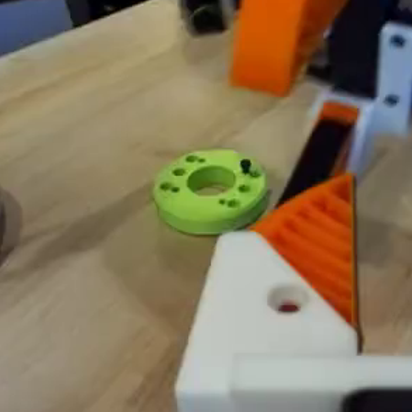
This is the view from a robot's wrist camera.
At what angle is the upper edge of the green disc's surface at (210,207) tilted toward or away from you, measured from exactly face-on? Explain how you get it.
Normal (right, down, forward): [-0.11, -0.74, -0.67]
Result: 48 degrees away

